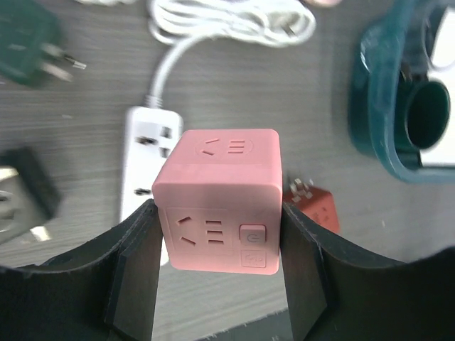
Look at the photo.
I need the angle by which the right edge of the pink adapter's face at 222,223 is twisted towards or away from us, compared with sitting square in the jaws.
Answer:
8° towards us
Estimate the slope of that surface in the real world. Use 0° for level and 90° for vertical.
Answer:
36°
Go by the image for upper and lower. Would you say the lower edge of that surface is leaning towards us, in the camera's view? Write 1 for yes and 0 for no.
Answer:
0
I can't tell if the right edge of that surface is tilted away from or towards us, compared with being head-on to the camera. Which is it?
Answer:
Towards us
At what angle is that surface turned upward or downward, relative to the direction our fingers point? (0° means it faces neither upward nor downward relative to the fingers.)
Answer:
21° upward
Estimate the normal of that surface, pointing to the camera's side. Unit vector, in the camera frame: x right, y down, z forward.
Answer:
x=-0.12, y=0.48, z=-0.87
